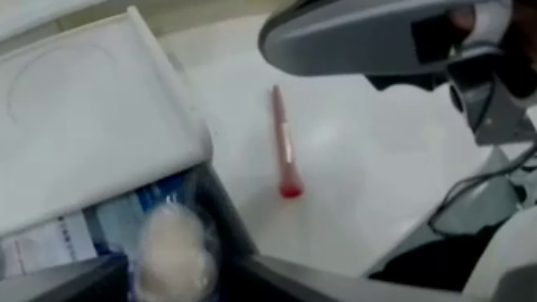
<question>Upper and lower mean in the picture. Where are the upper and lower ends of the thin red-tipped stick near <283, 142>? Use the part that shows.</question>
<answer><273, 86> and <291, 198></answer>
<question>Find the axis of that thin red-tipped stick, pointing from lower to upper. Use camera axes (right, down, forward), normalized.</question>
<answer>[-0.09, -0.88, 0.47]</answer>
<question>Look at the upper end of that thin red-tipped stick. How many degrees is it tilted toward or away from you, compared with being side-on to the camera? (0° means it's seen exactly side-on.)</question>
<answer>away by 31°</answer>
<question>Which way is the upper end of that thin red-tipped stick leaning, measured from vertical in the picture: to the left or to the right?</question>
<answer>left</answer>
